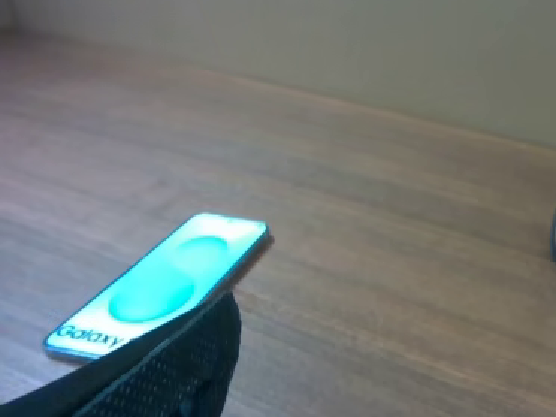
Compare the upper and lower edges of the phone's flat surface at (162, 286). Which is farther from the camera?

upper

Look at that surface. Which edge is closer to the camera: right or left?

right

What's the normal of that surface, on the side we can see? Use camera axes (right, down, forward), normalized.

(-0.09, -0.84, -0.54)

